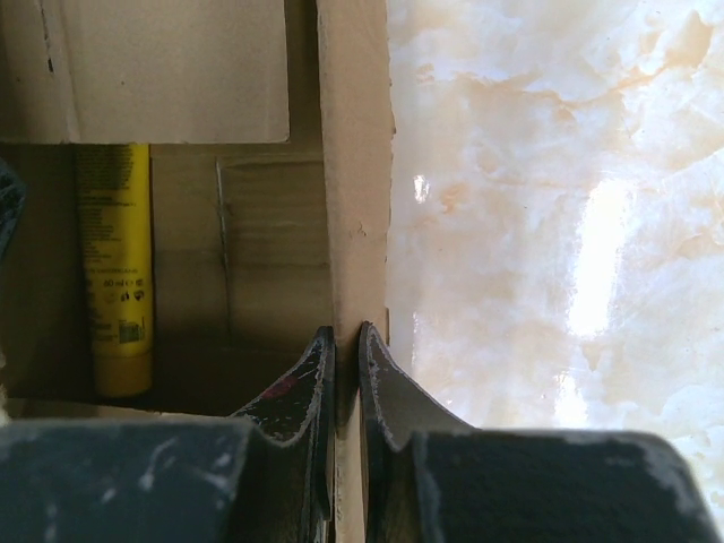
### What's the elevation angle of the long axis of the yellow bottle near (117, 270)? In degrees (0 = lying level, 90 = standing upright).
5 degrees

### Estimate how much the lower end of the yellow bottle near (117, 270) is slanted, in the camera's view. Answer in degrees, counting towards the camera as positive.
-5

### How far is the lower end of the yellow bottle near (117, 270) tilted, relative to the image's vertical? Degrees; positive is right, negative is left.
4

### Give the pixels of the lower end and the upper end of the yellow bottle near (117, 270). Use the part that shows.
(127, 396) and (108, 141)

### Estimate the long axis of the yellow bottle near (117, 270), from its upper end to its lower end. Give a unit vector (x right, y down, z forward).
[0.01, 0.99, 0.11]

